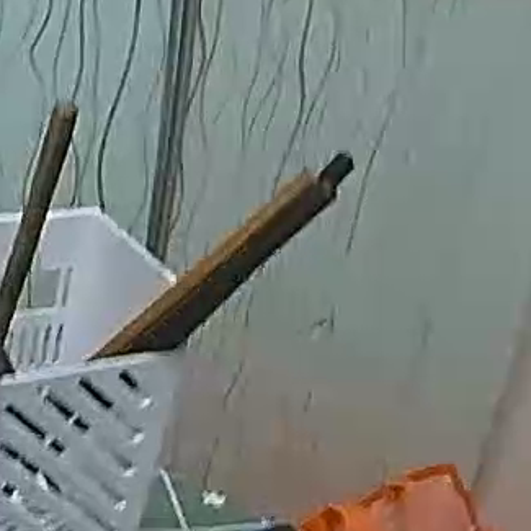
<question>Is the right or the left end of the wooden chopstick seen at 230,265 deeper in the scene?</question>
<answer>the left end</answer>
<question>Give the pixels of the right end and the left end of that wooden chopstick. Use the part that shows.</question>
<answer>350,157 and 107,370</answer>
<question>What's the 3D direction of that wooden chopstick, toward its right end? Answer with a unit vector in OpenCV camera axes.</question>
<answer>(0.74, -0.62, -0.26)</answer>
